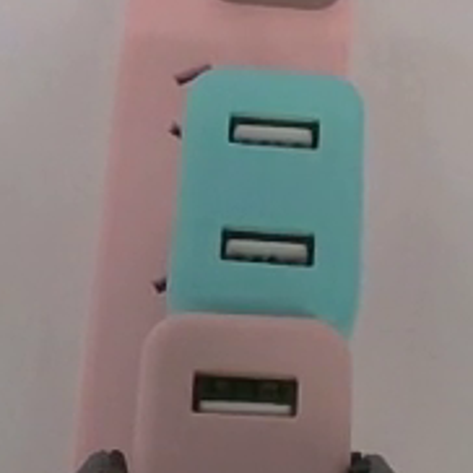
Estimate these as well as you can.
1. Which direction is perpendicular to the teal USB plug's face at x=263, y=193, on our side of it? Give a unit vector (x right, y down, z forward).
[0.01, -0.34, -0.94]
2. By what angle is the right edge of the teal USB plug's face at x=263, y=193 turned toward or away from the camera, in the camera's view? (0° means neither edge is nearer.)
Away from the camera by 2 degrees.
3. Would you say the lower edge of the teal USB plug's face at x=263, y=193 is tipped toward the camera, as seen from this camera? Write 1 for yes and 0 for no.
1
